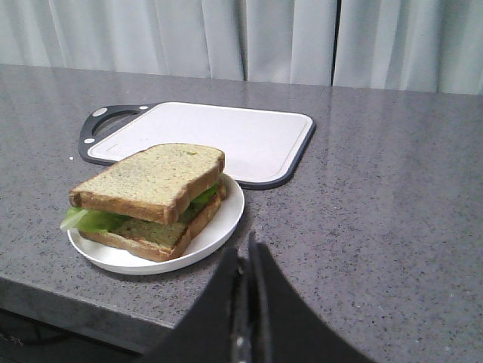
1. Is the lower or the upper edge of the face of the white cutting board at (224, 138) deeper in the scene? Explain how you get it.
Normal (right, down, forward): (-0.04, -0.85, -0.52)
Result: the upper edge
